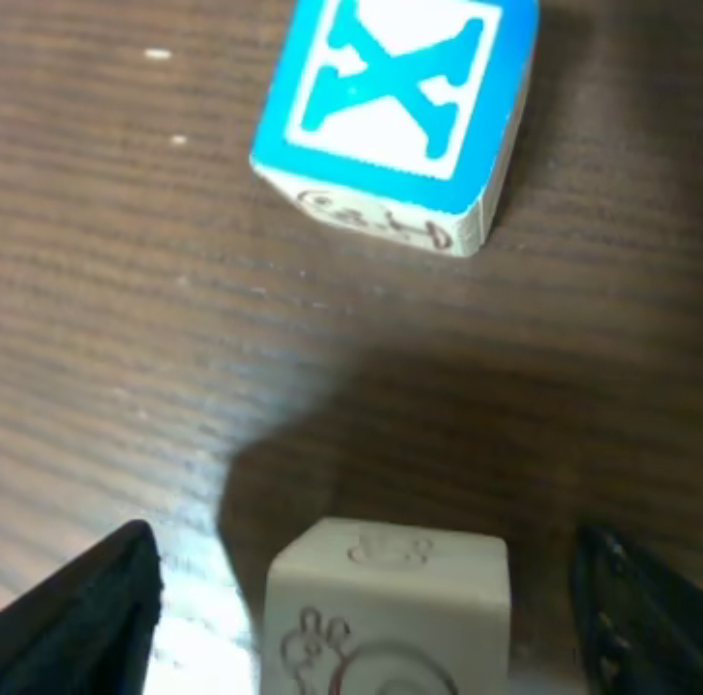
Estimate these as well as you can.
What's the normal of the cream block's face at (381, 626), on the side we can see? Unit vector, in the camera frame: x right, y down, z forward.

(-0.20, -0.05, -0.98)

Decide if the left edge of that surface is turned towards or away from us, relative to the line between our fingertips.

Away from us

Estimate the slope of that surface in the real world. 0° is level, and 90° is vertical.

1°

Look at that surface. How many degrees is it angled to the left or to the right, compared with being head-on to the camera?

To the left by 10°

